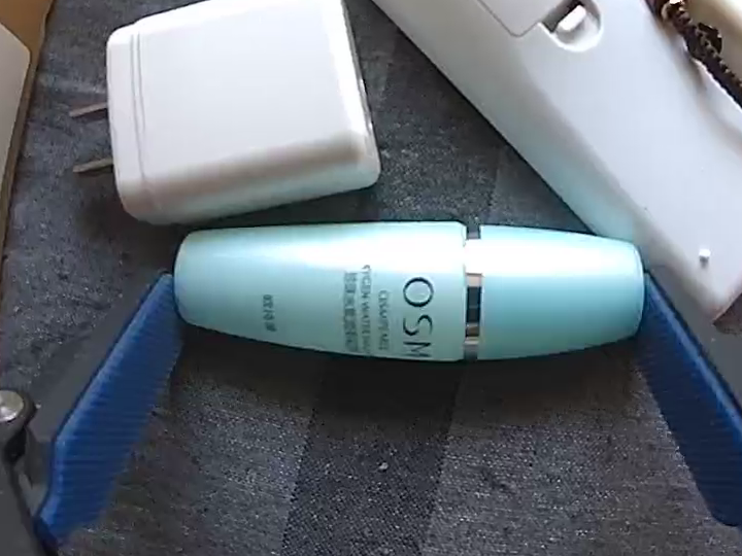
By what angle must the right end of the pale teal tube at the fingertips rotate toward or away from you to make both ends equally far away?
turn it away from me by 2°
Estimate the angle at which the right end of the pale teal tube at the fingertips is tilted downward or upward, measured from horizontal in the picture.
downward by 2°
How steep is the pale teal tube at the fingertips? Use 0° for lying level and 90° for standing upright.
1°
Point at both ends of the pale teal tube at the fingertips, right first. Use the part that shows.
(644, 294) and (173, 278)
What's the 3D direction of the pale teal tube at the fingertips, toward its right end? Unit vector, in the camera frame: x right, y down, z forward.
x=0.99, y=0.04, z=-0.10
